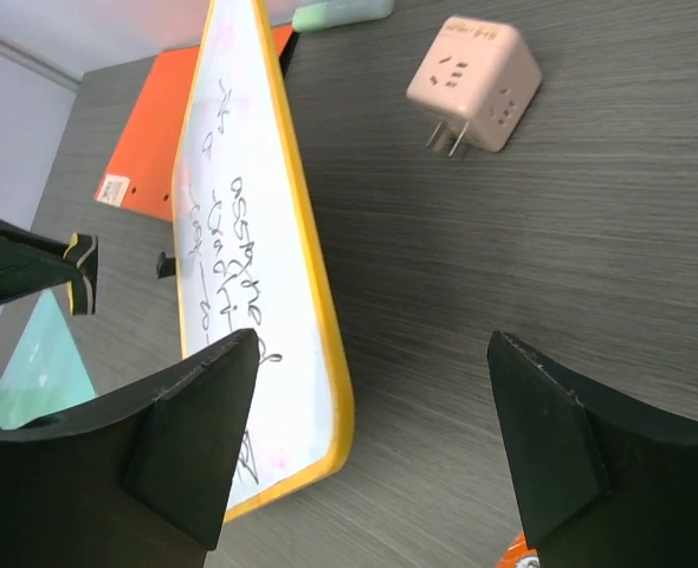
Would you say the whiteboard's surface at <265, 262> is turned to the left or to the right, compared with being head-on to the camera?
Left

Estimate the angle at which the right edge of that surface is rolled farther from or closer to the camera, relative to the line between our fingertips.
Closer by 58 degrees

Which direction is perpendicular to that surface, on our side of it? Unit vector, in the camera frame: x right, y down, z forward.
x=-0.88, y=-0.02, z=-0.48

